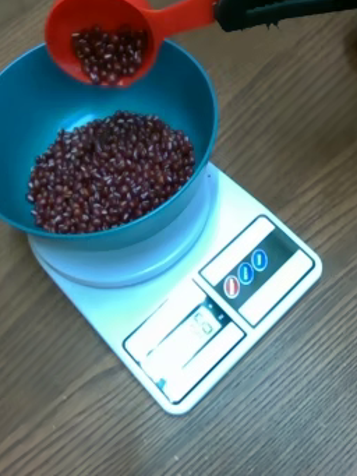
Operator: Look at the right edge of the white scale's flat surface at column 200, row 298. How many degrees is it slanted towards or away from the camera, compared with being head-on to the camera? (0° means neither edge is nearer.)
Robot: 0°
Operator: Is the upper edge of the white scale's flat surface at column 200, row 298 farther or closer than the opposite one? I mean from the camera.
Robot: Farther
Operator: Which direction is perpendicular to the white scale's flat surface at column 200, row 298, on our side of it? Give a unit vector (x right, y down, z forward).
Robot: x=-0.04, y=-0.35, z=-0.94
